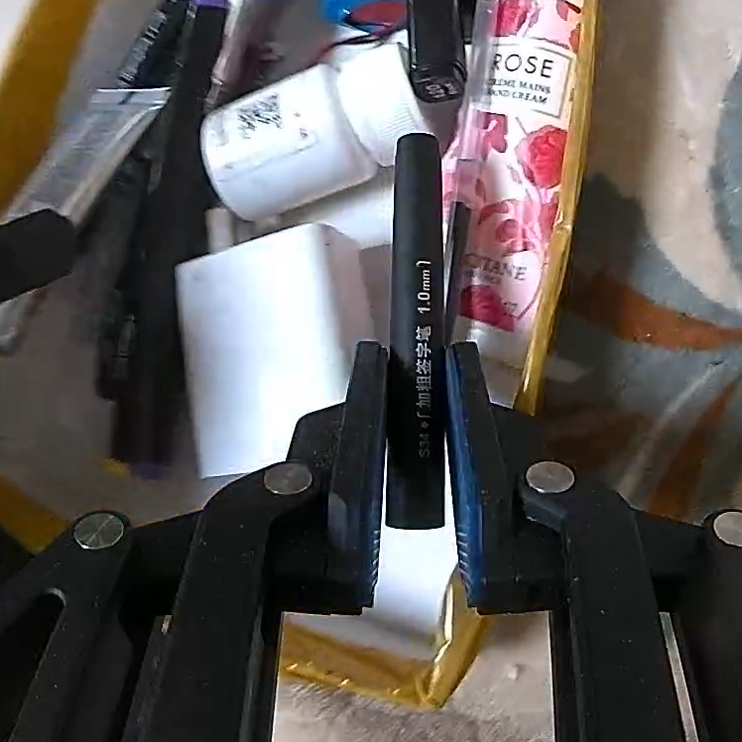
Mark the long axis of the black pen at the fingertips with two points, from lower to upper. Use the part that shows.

(415,530) and (419,132)

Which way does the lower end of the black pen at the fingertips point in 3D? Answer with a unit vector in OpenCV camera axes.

[-0.03, 0.99, -0.10]

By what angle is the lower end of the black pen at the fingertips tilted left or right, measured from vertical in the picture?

left by 1°

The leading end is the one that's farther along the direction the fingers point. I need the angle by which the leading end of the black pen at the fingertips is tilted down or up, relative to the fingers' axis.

up by 55°

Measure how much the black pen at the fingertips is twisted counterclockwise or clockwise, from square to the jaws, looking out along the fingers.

clockwise by 1°

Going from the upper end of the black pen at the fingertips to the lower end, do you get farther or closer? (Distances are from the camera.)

closer

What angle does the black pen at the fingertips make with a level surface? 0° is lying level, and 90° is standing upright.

2°

